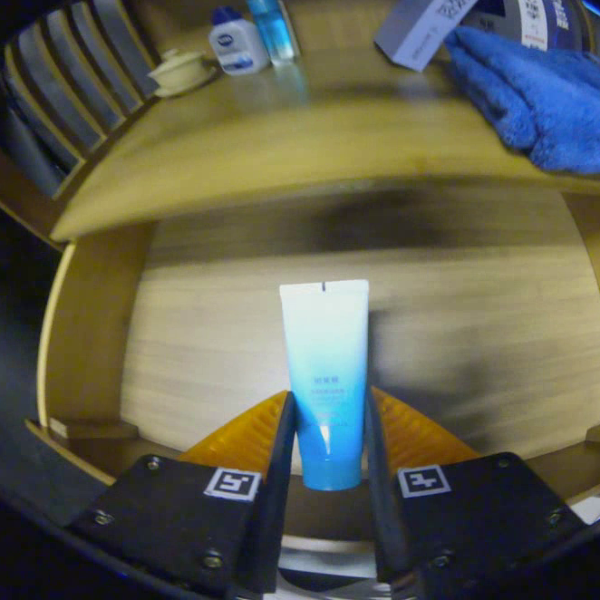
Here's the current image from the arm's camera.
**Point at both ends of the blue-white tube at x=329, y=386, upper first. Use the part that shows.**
x=328, y=280 and x=331, y=490

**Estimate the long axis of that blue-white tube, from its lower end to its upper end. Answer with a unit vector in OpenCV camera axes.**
[0.00, -1.00, 0.03]

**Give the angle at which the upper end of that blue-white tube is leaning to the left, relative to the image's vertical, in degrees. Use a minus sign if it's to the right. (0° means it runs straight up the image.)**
1

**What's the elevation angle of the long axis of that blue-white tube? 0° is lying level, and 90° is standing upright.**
17 degrees.

